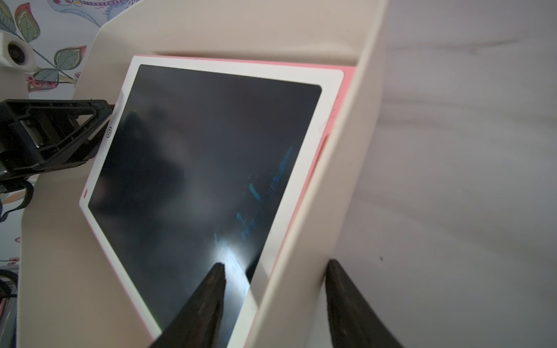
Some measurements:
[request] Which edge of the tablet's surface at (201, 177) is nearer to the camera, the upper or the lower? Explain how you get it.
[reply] Normal (right, down, forward): [-0.47, -0.10, -0.88]
Result: Lower.
